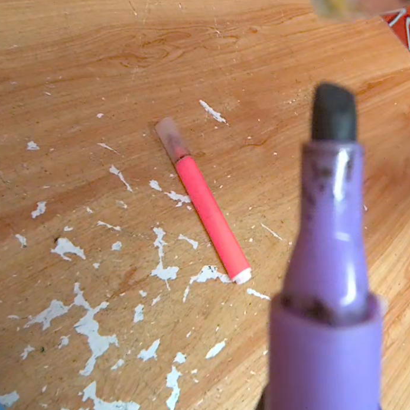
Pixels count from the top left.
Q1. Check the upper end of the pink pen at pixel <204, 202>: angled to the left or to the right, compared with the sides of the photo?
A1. Left.

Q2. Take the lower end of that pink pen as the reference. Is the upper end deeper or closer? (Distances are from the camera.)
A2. Deeper.

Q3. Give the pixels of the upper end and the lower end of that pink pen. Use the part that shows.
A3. <162, 119> and <245, 282>

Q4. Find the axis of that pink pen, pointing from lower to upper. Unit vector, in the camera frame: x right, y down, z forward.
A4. (-0.45, -0.83, 0.32)

